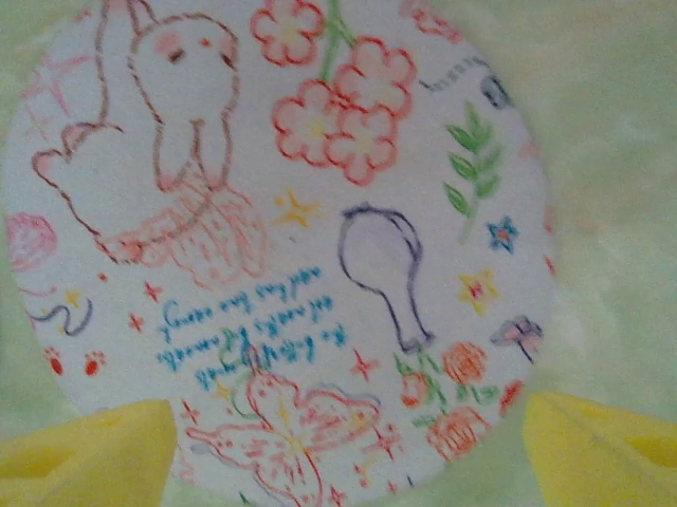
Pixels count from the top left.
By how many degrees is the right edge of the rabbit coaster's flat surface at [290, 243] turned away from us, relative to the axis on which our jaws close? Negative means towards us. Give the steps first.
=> Normal (right, down, forward): x=-0.05, y=0.24, z=-0.97
Line between the fingertips: x=1.00, y=-0.03, z=-0.02
Result: -2
